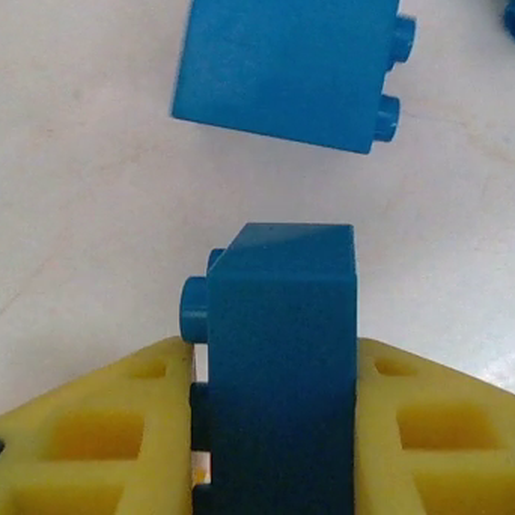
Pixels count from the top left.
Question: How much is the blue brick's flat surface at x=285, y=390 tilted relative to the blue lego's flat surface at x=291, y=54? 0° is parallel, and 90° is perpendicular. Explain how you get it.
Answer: Normal (right, down, forward): [-0.11, 0.20, -0.97]
Other normal: [-0.04, 0.20, -0.98]
Result: 4°

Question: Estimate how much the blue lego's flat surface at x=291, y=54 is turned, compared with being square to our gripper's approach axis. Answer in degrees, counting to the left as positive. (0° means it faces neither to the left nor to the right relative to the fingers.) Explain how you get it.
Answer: Normal (right, down, forward): [-0.04, 0.20, -0.98]
Fingers: [0.02, -0.58, 0.81]
Result: 1

